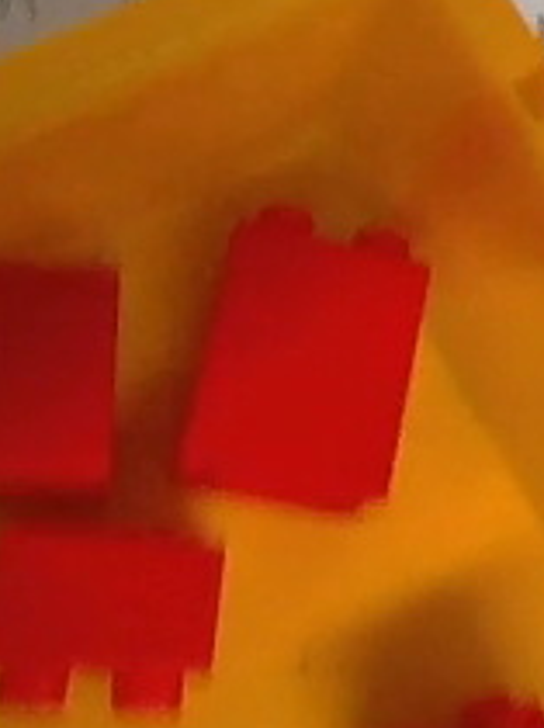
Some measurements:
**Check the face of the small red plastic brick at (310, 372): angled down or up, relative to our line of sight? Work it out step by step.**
Normal (right, down, forward): [0.15, -0.18, -0.97]
Result: up

